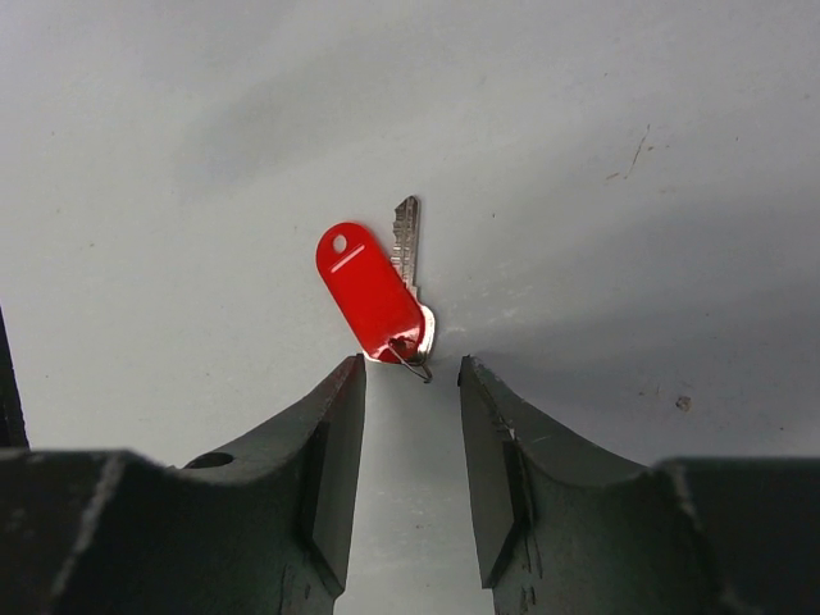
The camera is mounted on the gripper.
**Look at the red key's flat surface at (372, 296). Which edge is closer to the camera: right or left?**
the right edge

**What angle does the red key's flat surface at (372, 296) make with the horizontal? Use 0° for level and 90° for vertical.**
3 degrees

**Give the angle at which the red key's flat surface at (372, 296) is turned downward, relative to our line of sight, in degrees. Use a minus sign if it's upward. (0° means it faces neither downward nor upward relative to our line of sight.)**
-3

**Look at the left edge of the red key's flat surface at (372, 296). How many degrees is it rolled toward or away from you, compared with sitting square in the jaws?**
18 degrees away from me

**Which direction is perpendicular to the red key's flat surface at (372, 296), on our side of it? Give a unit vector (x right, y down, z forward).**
x=-0.33, y=-0.03, z=-0.94

